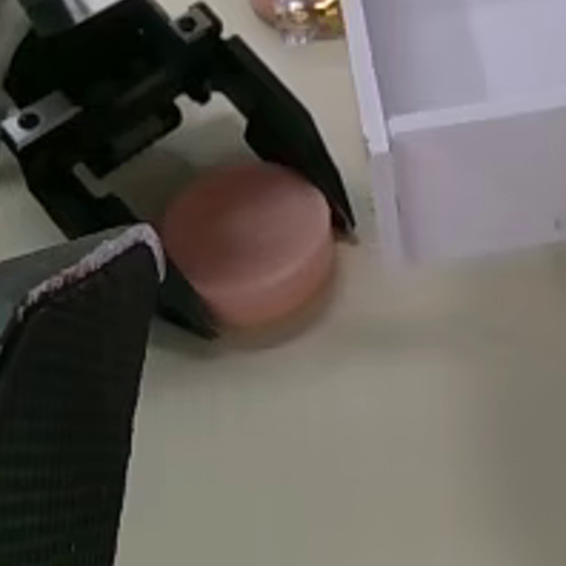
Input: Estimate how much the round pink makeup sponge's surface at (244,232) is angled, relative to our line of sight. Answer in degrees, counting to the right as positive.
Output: -10
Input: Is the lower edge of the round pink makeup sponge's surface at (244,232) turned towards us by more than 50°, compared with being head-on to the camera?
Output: No
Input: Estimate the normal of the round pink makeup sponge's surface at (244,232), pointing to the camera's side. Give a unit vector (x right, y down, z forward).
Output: x=-0.11, y=-0.56, z=-0.82
